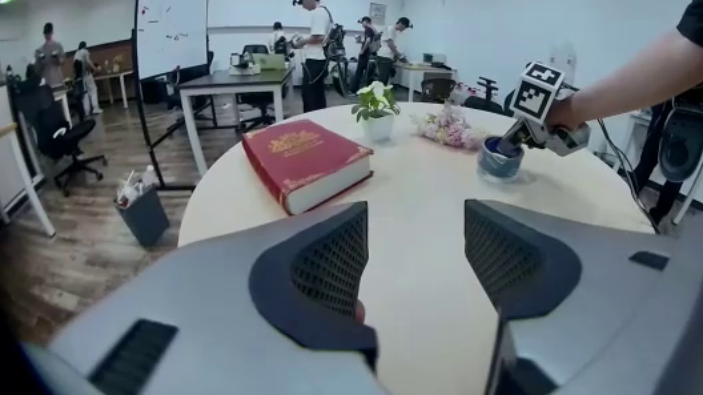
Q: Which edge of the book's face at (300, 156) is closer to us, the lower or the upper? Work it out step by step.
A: Normal (right, down, forward): x=-0.11, y=-0.75, z=-0.66
Result: The lower edge
